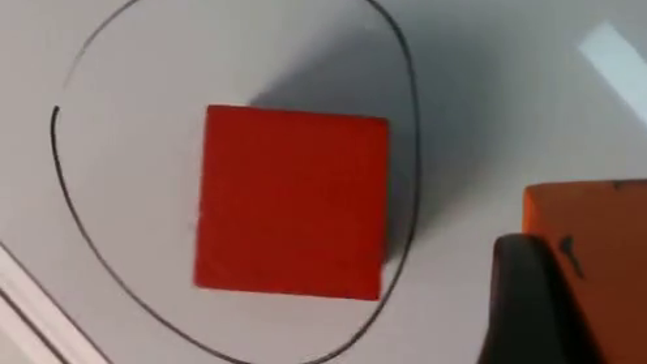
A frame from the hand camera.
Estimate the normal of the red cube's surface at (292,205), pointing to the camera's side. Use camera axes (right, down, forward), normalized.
[-0.08, 0.05, -1.00]
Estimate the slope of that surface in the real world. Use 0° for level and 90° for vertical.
2°
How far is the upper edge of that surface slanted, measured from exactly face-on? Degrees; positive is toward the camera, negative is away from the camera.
5
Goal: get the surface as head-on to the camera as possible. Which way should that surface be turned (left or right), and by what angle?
Turn it right by 7°
